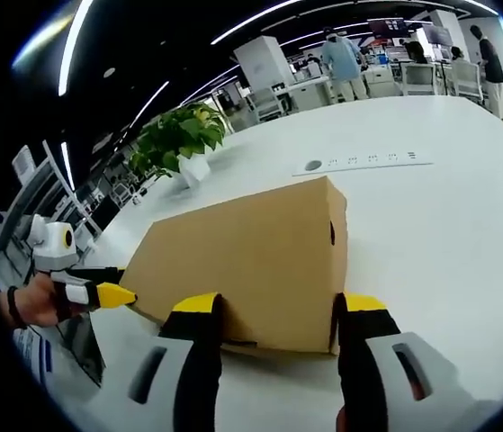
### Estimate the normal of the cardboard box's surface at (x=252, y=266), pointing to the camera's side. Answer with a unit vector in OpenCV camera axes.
x=-0.45, y=-0.69, z=-0.57

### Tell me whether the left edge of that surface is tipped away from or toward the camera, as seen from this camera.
Away.

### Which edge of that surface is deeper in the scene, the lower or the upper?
Upper.

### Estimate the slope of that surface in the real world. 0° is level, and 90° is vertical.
1 degree.

